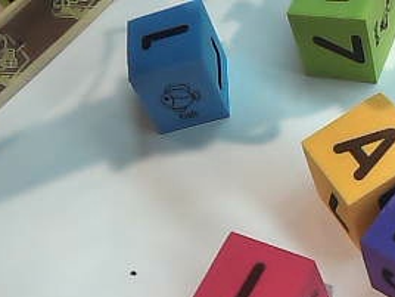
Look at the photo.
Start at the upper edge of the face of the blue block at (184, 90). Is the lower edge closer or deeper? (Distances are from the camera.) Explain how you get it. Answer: Normal (right, down, forward): x=0.01, y=0.76, z=-0.65
Result: Deeper
